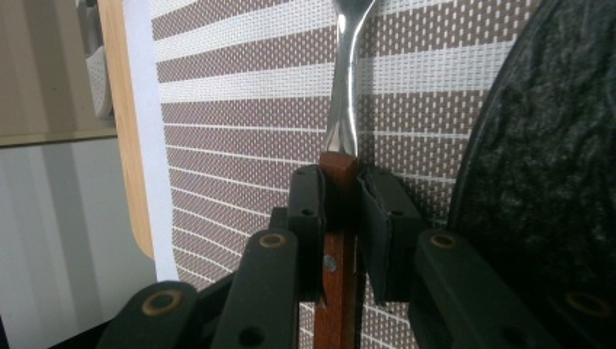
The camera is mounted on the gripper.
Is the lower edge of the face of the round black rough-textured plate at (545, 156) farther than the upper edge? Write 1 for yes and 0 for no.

1

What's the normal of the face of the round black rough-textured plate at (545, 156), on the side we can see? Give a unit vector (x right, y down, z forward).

[-0.40, 0.23, -0.89]

